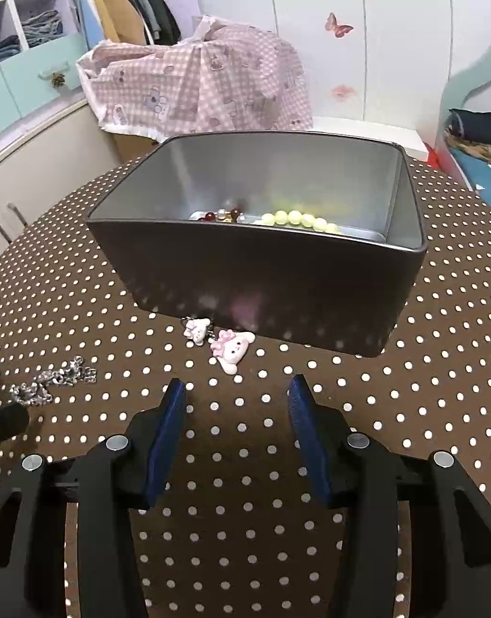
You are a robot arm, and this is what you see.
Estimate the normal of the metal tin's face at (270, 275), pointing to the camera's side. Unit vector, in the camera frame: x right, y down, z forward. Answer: x=-0.31, y=0.78, z=-0.54
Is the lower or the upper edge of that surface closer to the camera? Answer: The upper edge
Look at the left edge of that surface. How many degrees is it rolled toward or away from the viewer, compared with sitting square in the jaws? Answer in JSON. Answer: {"direction": "away", "degrees": 19}
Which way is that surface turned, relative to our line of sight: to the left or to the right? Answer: Left
